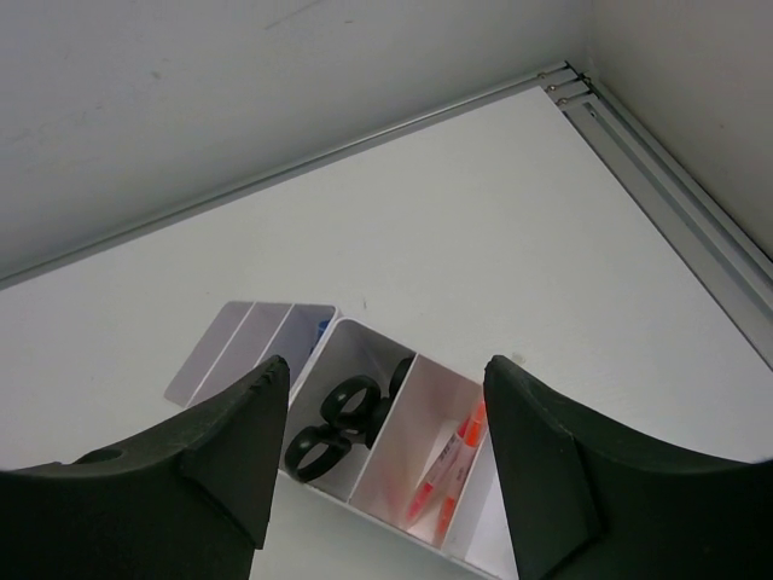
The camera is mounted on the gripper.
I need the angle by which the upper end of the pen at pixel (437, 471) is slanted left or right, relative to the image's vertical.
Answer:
right by 32 degrees
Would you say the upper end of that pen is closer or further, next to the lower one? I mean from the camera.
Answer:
closer
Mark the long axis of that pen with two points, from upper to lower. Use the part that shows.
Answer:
(469, 419) and (403, 527)
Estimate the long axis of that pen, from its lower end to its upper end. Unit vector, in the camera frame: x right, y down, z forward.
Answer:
(0.30, -0.79, -0.53)
